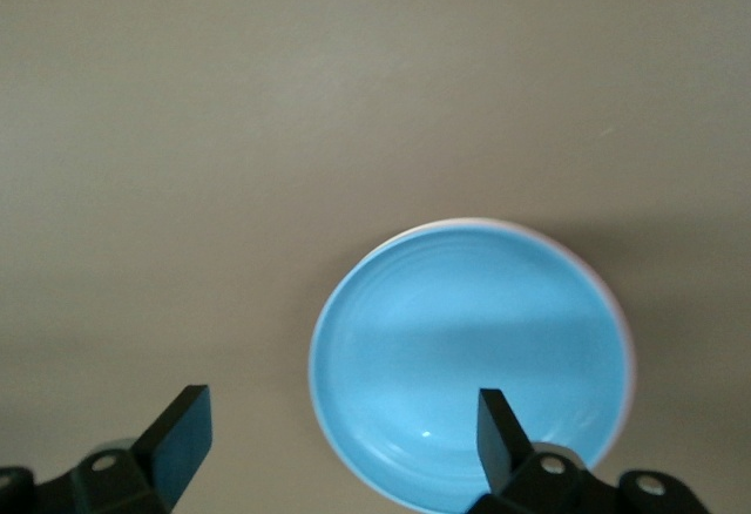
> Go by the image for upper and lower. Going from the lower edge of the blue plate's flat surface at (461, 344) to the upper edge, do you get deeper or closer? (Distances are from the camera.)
Closer
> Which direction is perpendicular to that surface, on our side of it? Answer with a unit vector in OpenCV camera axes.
(-0.24, 0.20, -0.95)
